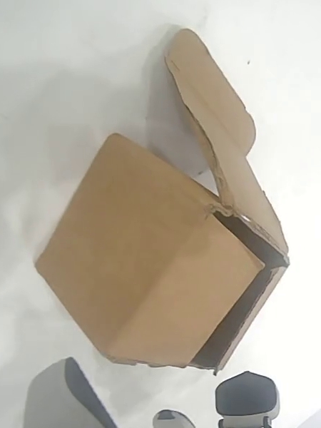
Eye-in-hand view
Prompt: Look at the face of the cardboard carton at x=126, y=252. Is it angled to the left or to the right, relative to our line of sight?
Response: To the left.

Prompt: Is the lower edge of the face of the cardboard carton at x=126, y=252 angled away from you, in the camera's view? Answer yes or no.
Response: No.

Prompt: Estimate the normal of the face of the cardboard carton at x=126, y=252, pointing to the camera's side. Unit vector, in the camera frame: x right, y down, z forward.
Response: (-0.65, -0.38, -0.66)

